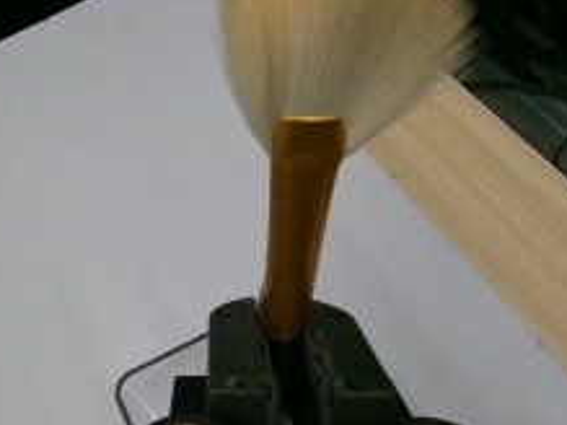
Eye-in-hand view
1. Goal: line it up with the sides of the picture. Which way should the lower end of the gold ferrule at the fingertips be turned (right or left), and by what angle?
turn it 7° right
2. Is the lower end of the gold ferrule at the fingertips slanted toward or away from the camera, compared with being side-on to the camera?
away from the camera
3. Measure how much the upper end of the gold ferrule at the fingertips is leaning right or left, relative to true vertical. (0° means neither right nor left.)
7° right
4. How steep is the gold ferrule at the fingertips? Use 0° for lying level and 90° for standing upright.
61°
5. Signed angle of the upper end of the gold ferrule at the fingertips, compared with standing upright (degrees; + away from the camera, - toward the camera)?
28
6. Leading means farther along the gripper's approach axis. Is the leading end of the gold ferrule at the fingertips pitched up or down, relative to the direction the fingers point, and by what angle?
71° down
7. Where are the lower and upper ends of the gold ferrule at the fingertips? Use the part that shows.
column 283, row 339 and column 311, row 114
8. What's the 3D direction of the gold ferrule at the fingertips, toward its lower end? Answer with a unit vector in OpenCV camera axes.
x=-0.09, y=0.89, z=0.45
